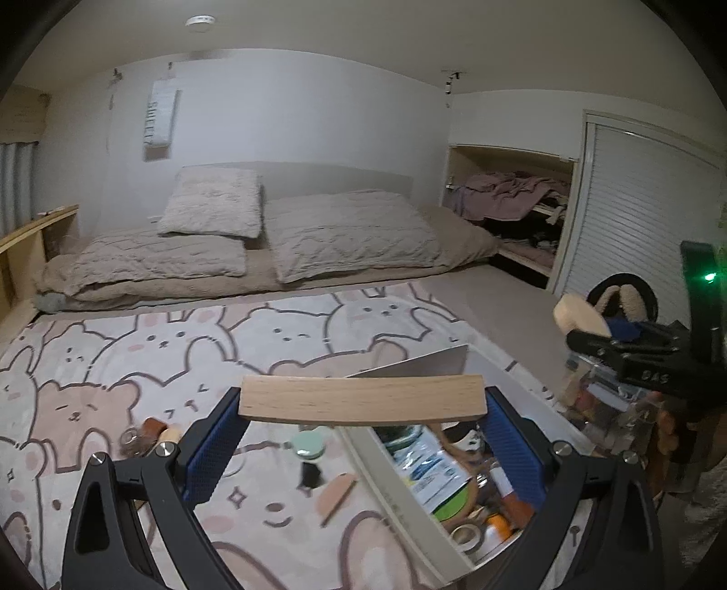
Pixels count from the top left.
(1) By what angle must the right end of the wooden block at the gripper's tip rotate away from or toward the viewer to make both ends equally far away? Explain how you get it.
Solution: Ends: right x=485, y=396; left x=239, y=396
Axis, left to right (right, down, forward): (1.00, -0.01, -0.03)
Result: Turn it away from the viewer by 2 deg
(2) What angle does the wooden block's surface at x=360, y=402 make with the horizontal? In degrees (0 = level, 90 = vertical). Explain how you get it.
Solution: Normal (right, down, forward): (-0.03, -0.58, -0.82)
Up: (0.09, -0.90, -0.42)
Result: 30 deg
